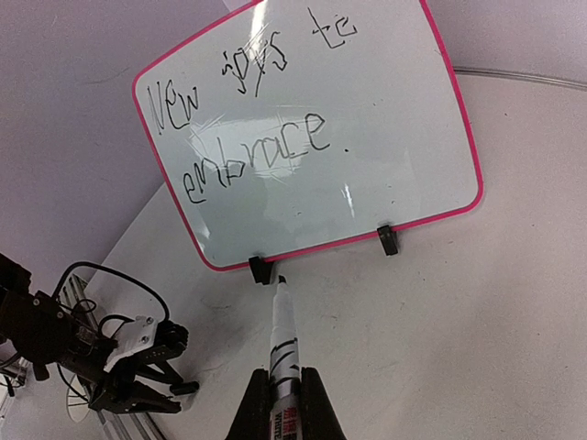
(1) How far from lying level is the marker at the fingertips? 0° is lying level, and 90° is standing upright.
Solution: 26°.
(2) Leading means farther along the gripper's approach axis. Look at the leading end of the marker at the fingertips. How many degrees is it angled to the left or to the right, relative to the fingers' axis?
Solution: 1° left.
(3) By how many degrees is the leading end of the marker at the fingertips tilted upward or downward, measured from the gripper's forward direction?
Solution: 5° down.
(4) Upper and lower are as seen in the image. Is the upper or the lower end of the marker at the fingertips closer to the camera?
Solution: Lower.
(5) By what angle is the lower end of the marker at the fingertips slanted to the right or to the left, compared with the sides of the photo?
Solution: 1° right.
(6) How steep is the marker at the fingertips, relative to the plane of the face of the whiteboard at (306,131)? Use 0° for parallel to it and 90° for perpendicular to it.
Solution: 72°.
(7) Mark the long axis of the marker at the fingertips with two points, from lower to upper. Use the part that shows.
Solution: (286,439) and (283,276)
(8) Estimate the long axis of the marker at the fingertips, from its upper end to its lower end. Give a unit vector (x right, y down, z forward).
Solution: (0.03, 0.35, -0.94)
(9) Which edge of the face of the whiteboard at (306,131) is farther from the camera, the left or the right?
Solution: Left.
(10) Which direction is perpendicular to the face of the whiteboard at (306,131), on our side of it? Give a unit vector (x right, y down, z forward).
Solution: (-0.27, 0.37, -0.89)
